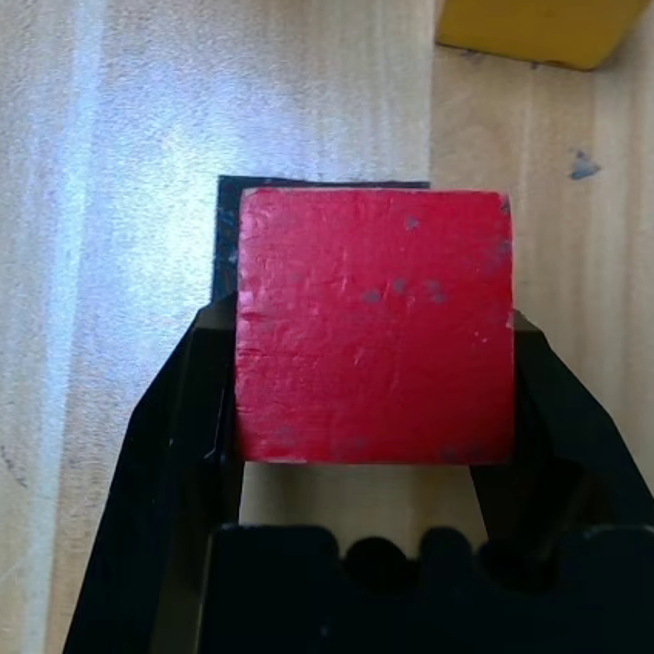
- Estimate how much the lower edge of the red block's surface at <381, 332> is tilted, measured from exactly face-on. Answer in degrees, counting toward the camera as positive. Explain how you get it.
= Normal (right, down, forward): x=0.01, y=-0.05, z=-1.00
Result: 2
